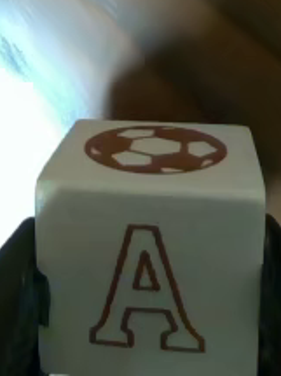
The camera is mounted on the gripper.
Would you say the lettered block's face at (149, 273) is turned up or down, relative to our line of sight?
Down.

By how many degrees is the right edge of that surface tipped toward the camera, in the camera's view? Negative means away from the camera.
3

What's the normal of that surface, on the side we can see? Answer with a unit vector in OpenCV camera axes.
(-0.06, 0.36, -0.93)

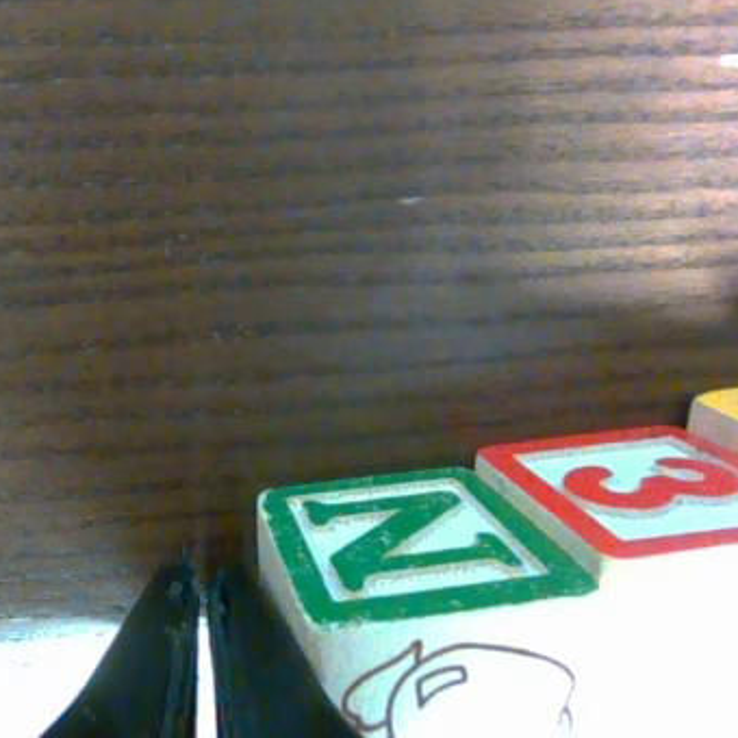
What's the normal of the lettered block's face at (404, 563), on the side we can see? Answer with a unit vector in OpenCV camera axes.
(0.04, -0.93, -0.36)

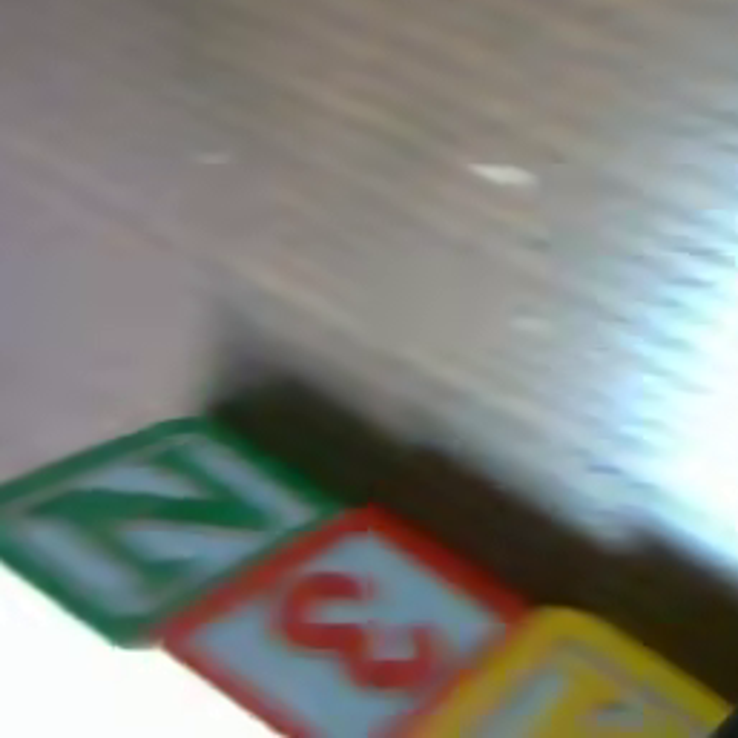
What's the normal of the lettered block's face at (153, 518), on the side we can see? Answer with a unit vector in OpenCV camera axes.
(0.05, -0.79, -0.61)

